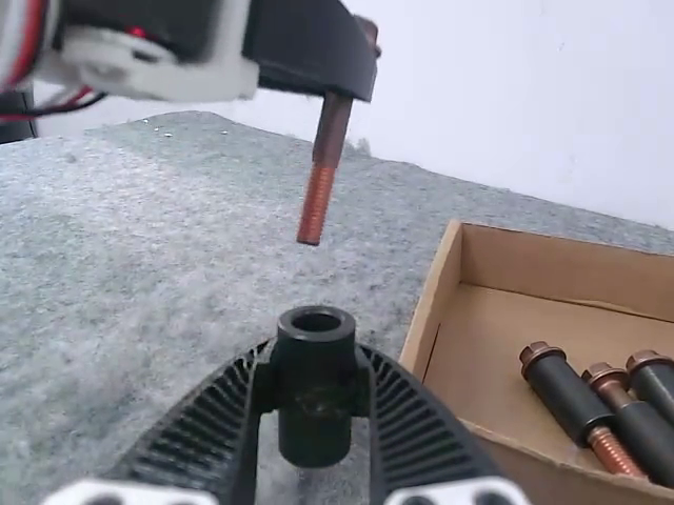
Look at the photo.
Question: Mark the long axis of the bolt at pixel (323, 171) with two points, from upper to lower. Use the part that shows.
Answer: (340, 95) and (308, 244)

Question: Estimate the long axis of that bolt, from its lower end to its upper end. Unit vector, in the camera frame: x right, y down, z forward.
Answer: x=0.22, y=-0.95, z=-0.22

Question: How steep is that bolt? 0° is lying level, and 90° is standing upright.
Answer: 72 deg

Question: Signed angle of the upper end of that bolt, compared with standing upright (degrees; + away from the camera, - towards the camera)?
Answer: 14

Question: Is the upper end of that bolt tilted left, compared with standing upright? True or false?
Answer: false

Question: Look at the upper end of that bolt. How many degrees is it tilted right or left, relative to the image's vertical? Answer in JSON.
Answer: {"direction": "right", "degrees": 12}

